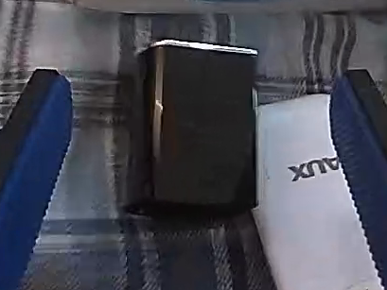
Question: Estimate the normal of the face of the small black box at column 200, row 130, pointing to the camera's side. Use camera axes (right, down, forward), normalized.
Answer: [0.21, -0.22, -0.95]

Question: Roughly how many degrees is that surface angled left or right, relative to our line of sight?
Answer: 13 degrees right

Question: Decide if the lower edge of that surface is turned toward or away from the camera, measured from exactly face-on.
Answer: Toward

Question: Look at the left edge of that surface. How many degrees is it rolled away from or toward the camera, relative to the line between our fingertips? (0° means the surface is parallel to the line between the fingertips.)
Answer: 12 degrees toward

